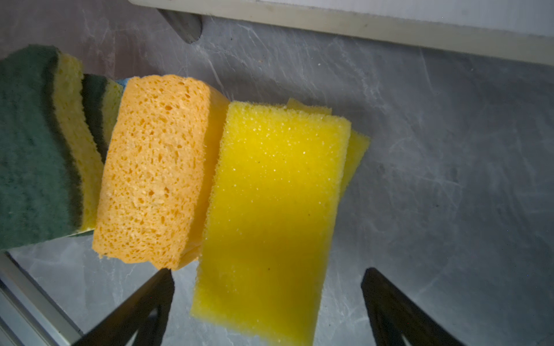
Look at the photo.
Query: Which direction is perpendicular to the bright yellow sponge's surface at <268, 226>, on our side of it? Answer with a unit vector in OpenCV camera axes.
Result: [-0.12, -0.03, -0.99]
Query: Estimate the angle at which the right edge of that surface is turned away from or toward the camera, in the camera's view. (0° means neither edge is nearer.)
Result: Toward by 10 degrees.
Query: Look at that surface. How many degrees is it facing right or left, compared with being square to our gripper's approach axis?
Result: Left by 11 degrees.
